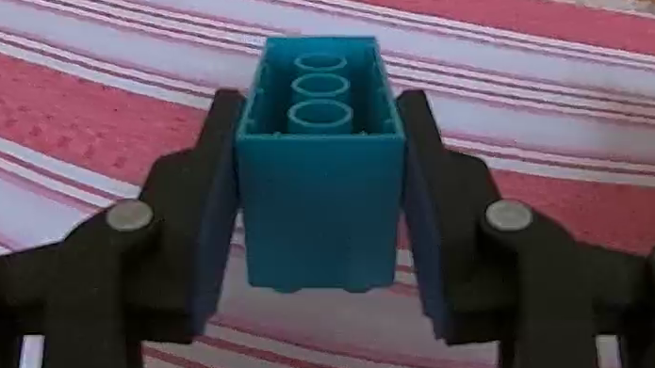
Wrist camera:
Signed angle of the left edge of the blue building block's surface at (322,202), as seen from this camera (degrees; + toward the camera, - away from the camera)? 0
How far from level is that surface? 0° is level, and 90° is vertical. 77°.
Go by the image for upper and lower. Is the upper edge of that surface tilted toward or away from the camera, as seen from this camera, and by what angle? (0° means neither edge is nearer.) 38° toward.
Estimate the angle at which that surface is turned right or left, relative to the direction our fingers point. 1° left.
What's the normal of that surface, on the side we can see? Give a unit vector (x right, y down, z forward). (0.01, 0.59, -0.81)
